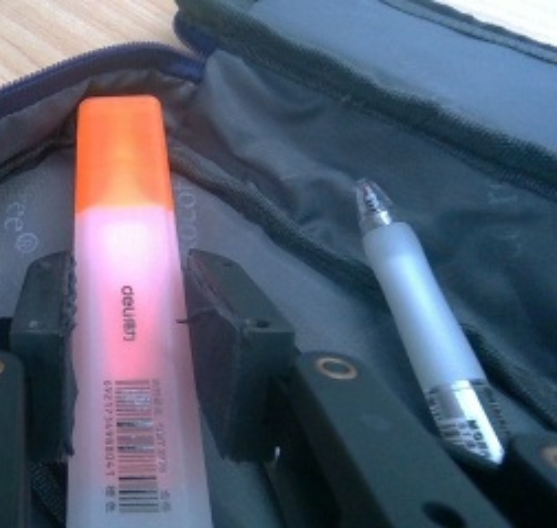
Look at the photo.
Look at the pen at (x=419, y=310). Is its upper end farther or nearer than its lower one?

Farther.

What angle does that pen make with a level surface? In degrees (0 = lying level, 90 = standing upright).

3 degrees.

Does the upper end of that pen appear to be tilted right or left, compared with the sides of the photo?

Left.

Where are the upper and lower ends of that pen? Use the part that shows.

(x=359, y=180) and (x=492, y=463)

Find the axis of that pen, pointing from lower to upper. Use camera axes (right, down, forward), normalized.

[-0.28, -0.88, 0.38]

